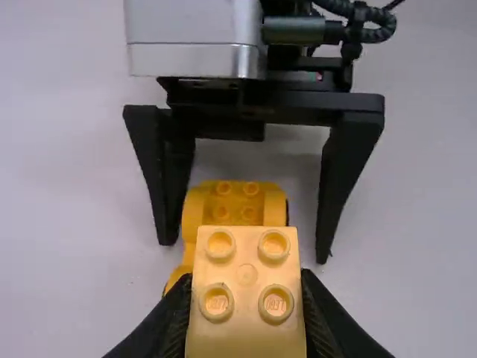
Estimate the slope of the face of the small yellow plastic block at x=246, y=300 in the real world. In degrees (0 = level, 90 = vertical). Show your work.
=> Normal (right, down, forward): (-0.04, -0.47, -0.88)
Up: (-0.08, -0.56, -0.82)
Result: 7°
